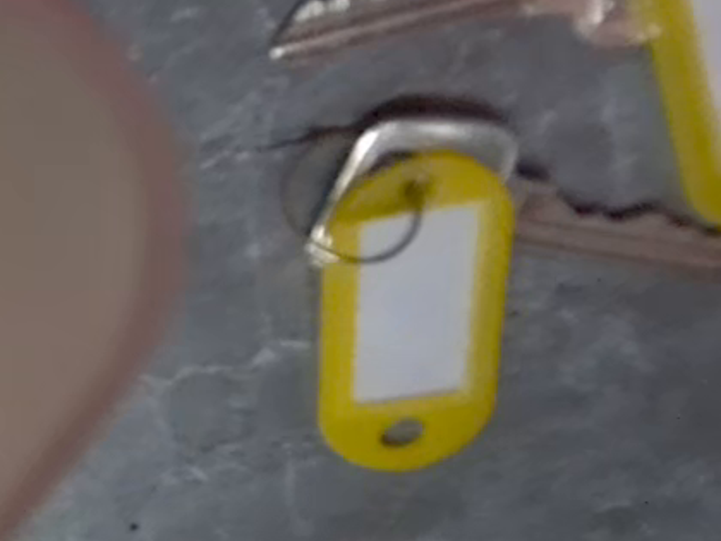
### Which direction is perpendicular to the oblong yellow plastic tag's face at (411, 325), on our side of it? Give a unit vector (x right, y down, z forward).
(0.31, 0.46, -0.83)

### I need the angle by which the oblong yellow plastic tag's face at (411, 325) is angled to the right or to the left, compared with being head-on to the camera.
right by 22°

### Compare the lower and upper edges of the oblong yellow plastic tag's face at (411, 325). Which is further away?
lower

